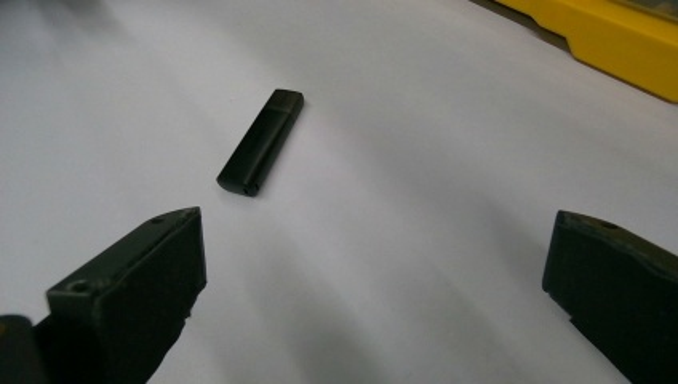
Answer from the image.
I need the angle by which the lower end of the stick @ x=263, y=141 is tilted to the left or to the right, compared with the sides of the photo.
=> left by 31°
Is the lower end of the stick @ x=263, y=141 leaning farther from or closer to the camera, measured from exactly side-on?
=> closer
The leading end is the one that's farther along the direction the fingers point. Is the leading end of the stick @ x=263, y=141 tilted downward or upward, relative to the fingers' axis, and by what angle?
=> up by 40°
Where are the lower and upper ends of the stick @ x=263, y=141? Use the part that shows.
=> x=232, y=193 and x=294, y=88
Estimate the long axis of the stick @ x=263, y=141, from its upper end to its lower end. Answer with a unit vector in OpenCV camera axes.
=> (-0.32, 0.80, -0.51)
